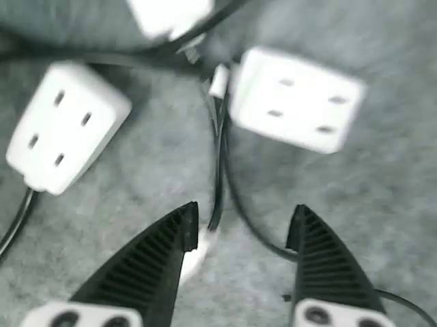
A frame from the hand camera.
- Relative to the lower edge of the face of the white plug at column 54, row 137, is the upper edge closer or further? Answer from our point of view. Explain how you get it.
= Normal (right, down, forward): x=-0.05, y=0.35, z=-0.94
Result: closer
